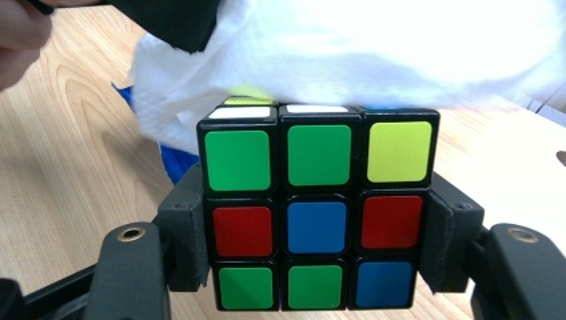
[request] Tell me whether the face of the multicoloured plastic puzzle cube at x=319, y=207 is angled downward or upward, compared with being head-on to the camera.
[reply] Down.
